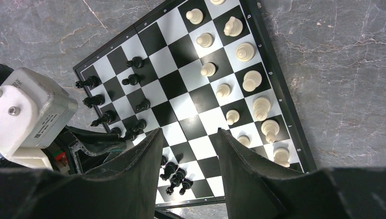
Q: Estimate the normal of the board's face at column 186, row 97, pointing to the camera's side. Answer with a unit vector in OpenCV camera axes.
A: [-0.36, 0.31, -0.88]
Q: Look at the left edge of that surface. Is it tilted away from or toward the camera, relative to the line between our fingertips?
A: away from the camera
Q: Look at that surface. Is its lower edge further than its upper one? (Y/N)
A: Y
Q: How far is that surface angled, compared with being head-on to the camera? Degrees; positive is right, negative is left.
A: -24
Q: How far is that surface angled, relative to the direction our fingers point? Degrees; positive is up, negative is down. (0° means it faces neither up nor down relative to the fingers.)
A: 31
